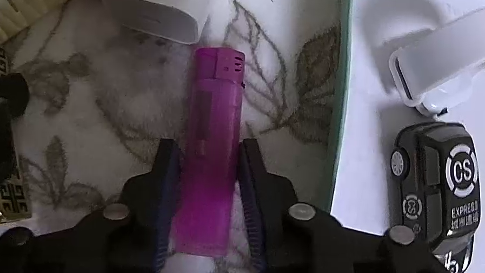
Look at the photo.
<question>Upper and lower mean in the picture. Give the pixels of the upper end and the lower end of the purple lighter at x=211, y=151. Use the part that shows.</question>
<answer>x=225, y=47 and x=195, y=254</answer>
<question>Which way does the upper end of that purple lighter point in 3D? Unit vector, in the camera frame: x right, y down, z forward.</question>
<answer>[0.12, -0.99, 0.12]</answer>
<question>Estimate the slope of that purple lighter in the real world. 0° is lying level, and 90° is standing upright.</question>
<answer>3 deg</answer>
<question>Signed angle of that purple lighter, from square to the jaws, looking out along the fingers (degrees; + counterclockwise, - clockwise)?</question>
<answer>-10</answer>
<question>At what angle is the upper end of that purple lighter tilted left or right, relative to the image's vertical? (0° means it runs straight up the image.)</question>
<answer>right by 8 deg</answer>
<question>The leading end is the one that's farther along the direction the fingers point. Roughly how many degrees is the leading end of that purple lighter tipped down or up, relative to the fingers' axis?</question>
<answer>up by 56 deg</answer>
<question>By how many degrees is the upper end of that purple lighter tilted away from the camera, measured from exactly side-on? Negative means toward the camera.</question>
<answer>4</answer>
